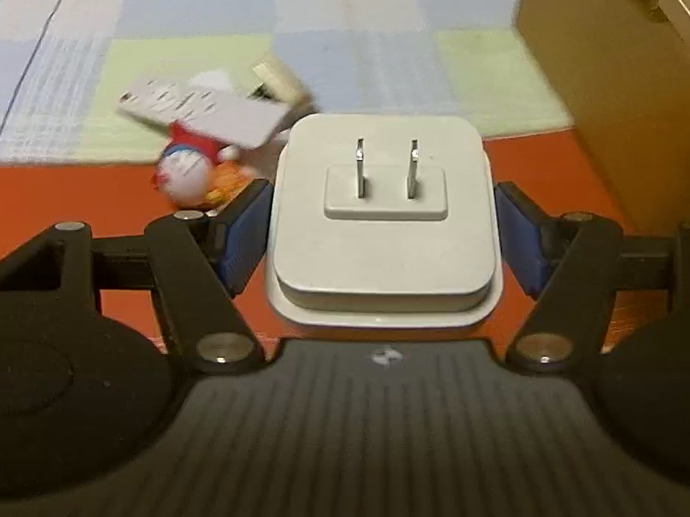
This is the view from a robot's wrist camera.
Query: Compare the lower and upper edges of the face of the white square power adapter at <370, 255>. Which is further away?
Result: The upper edge.
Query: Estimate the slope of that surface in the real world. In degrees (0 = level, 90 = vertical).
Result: 6 degrees.
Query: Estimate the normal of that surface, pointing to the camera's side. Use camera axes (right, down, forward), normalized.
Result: (-0.03, -0.49, -0.87)
